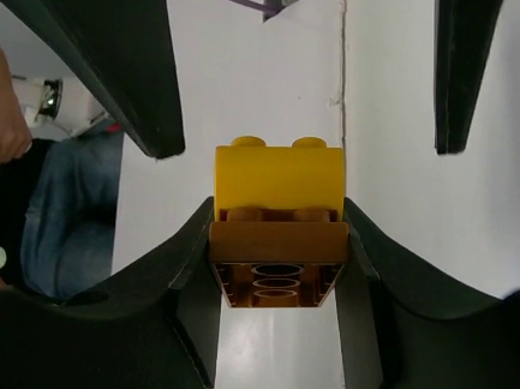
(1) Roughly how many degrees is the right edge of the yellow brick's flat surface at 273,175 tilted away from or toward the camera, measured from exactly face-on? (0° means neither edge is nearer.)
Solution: toward by 3°
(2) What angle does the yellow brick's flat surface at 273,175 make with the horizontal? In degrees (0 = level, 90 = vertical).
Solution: 51°
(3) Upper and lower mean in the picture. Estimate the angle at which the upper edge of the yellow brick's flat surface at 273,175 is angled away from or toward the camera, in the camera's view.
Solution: away by 4°
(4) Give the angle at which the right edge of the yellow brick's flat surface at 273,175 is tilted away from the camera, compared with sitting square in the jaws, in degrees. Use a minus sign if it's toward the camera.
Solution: -2
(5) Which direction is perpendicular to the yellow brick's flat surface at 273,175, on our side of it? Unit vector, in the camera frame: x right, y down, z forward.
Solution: (-0.09, -0.03, -1.00)
